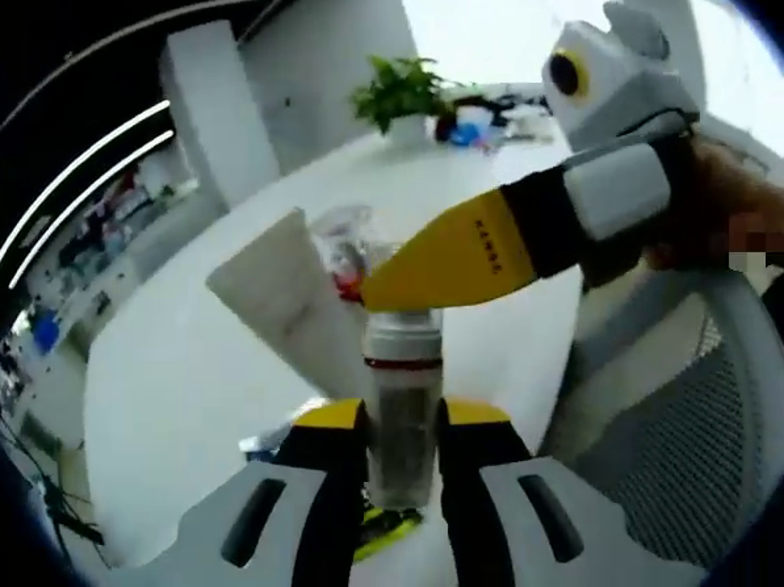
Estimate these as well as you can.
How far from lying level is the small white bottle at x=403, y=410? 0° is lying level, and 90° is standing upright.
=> 52°.
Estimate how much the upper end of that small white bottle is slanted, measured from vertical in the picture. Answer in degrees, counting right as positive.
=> 3
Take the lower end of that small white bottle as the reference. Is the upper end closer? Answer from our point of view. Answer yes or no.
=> Yes.
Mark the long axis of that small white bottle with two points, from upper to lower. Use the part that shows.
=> x=408, y=309 and x=397, y=509
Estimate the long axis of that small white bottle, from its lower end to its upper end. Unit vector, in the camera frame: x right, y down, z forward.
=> x=0.03, y=-0.99, z=-0.12
